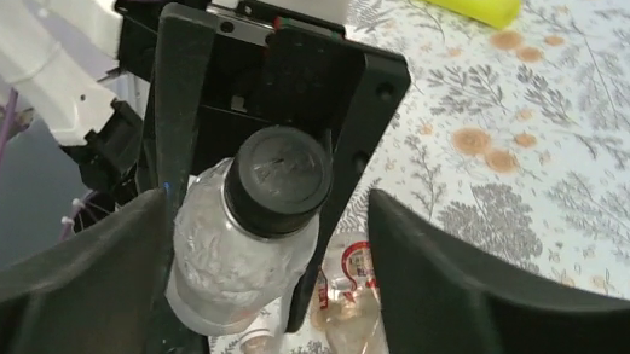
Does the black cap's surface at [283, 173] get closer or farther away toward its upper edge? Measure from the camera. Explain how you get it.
Normal (right, down, forward): [0.22, -0.40, -0.89]
Result: farther away
